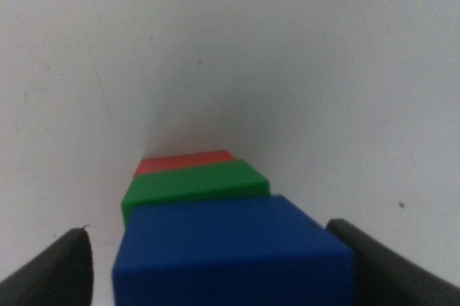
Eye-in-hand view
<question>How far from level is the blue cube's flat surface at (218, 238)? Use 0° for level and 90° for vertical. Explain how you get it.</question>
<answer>Normal (right, down, forward): x=0.00, y=-0.98, z=-0.19
Up: x=0.11, y=0.13, z=-0.99
Result: 87°.</answer>
